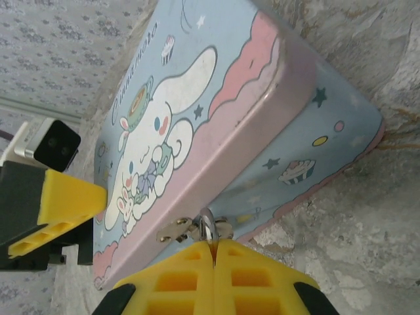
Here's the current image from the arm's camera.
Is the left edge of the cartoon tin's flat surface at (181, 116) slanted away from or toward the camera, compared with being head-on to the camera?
Away from the camera
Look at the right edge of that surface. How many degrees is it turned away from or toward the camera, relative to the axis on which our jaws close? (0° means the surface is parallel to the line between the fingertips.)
Toward the camera by 52°
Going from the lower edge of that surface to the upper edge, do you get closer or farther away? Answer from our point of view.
Farther away
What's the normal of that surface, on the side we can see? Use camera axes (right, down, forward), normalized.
(-0.80, -0.17, -0.58)
